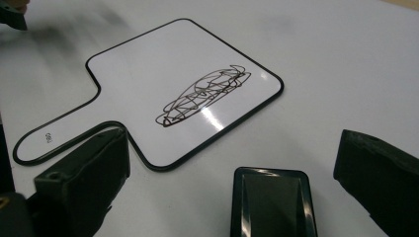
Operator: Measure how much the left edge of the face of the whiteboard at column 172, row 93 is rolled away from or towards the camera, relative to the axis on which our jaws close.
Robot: away by 5°
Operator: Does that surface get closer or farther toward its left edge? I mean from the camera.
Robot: farther
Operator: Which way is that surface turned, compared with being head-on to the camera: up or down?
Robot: up
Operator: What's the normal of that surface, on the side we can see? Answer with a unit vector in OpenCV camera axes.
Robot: [-0.08, -0.61, -0.79]
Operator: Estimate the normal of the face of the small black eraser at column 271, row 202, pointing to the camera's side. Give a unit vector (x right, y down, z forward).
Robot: [-0.06, -0.60, -0.80]
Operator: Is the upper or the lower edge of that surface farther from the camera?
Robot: upper
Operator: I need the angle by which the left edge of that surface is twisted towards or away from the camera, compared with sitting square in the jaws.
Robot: away by 4°
